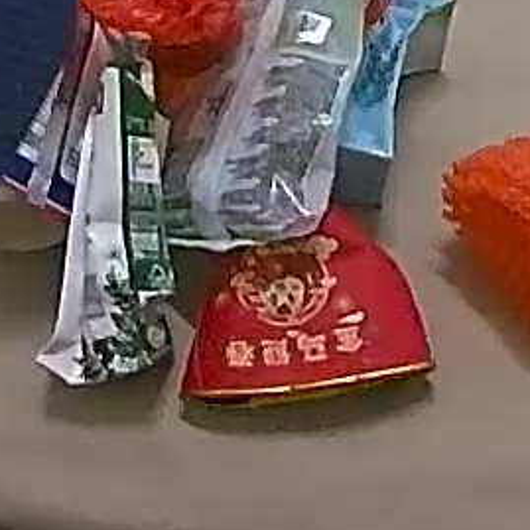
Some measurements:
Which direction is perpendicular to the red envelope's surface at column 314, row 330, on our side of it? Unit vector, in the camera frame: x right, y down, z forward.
(-0.11, -0.33, -0.94)
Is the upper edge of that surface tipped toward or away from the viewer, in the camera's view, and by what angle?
away from the viewer by 16 degrees
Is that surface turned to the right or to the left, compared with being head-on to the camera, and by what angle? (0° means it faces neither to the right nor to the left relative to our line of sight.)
to the left by 5 degrees
